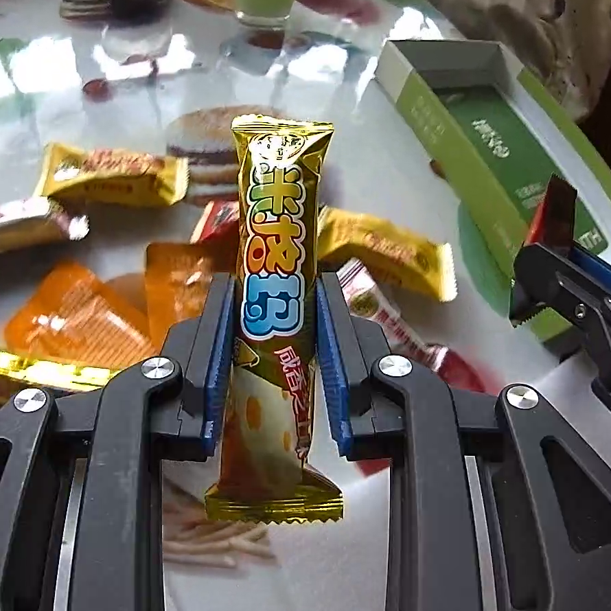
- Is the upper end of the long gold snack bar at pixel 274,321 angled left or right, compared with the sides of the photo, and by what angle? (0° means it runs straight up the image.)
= 2° right.
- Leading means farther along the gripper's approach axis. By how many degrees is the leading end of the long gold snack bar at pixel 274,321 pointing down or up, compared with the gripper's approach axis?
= 45° up.
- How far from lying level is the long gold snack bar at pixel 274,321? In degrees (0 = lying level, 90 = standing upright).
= 9°.
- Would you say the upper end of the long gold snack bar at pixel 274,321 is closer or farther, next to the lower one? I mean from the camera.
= Farther.
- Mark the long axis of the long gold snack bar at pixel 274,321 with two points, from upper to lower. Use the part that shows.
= 282,116 and 265,522
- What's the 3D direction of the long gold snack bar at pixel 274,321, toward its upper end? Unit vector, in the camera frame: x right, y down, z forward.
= (0.01, -0.97, 0.22)
